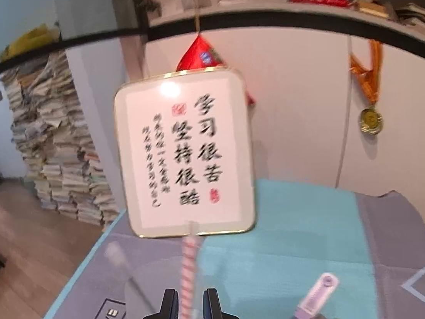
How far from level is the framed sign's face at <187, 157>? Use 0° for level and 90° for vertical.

64 degrees

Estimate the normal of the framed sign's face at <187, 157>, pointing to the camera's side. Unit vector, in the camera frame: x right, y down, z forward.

x=-0.04, y=0.02, z=-1.00

